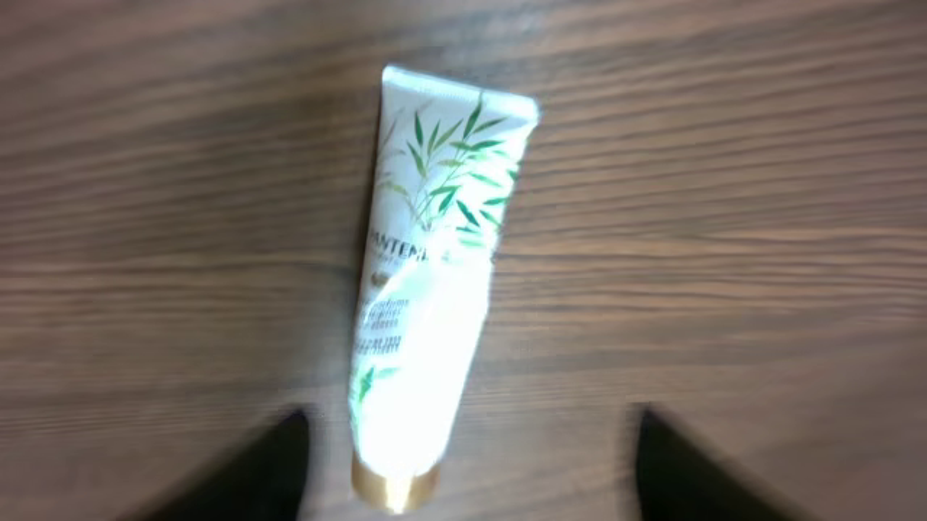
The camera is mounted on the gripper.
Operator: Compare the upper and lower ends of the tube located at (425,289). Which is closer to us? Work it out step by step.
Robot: Ends: upper (460,80); lower (389,512)
Axis, lower to upper (right, down, forward): [0.17, -0.92, -0.34]
Result: upper
